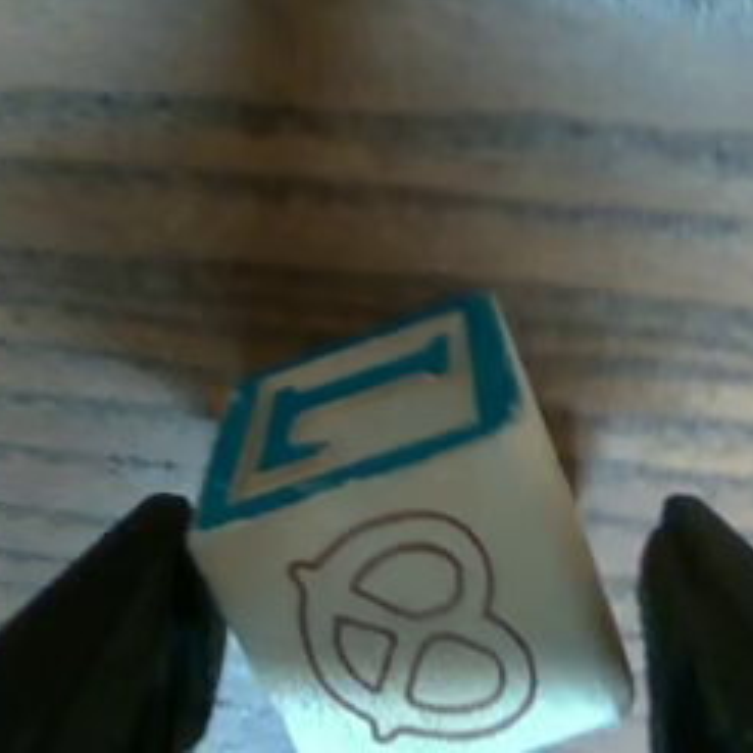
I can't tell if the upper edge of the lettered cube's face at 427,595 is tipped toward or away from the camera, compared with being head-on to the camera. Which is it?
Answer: toward the camera
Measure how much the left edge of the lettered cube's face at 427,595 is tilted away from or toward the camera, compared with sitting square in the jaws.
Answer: toward the camera by 1 deg
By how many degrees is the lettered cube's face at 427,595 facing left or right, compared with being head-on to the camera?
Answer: right by 3 deg
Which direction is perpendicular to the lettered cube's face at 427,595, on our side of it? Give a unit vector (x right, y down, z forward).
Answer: (-0.01, 0.35, -0.94)
